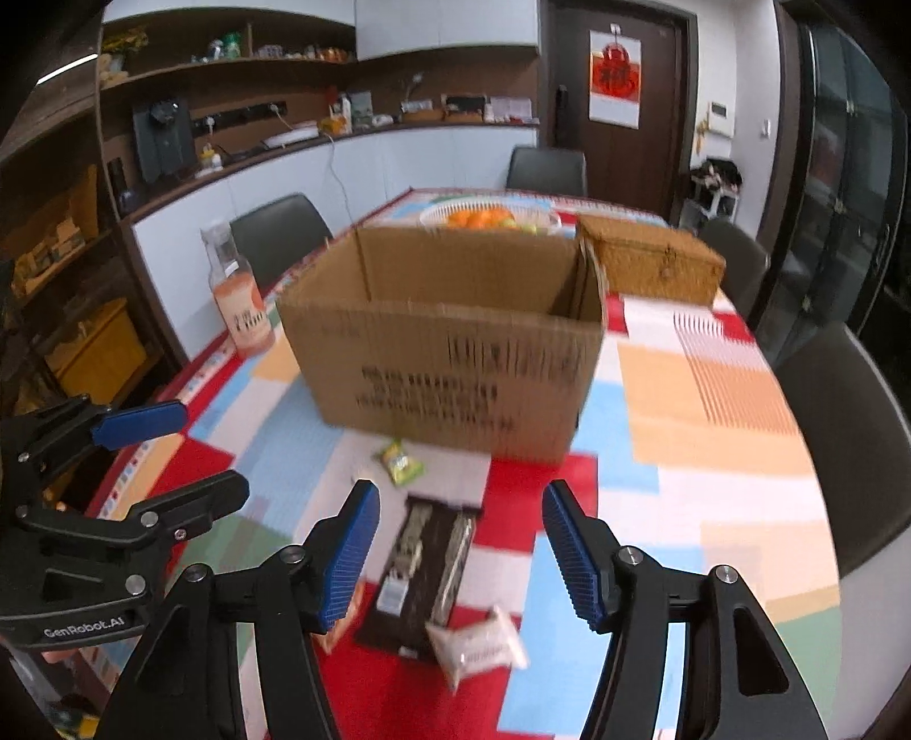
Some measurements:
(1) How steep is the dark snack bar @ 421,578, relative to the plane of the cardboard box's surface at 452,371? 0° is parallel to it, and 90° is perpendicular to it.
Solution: 85°
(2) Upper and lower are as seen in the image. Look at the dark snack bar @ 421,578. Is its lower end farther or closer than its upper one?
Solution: Closer
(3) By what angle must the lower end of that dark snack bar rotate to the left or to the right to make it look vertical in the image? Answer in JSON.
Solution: {"turn": "right", "degrees": 22}
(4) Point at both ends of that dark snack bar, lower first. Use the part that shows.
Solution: 389,655 and 451,499
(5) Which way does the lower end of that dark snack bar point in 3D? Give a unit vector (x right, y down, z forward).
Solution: x=-0.32, y=0.64, z=-0.70
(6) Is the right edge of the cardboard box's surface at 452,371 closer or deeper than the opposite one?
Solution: Closer
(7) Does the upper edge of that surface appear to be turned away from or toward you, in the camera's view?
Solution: Toward
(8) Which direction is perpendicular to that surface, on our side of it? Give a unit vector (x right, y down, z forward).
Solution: x=-0.24, y=0.68, z=-0.69
